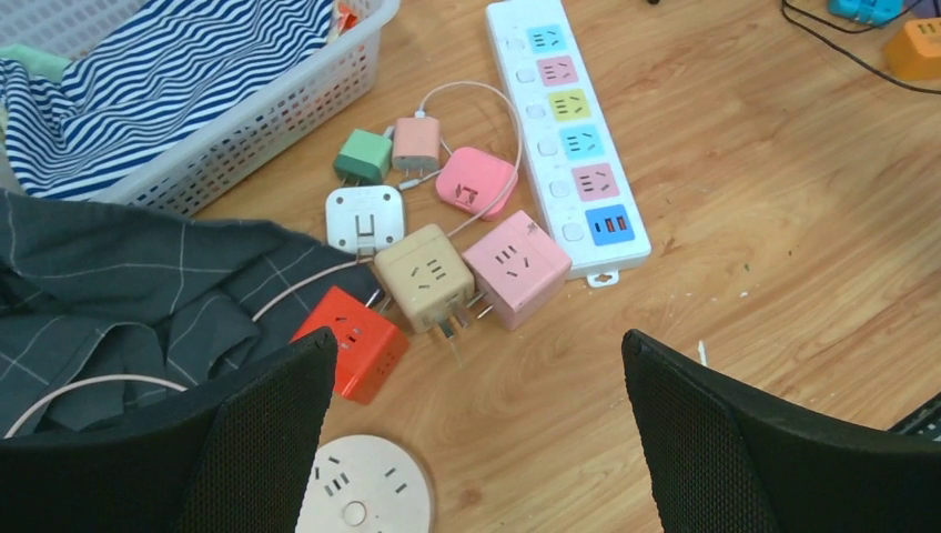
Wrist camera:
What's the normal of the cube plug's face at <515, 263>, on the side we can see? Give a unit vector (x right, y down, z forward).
x=-0.03, y=-0.38, z=-0.93
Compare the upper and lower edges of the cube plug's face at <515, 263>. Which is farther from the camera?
Upper.
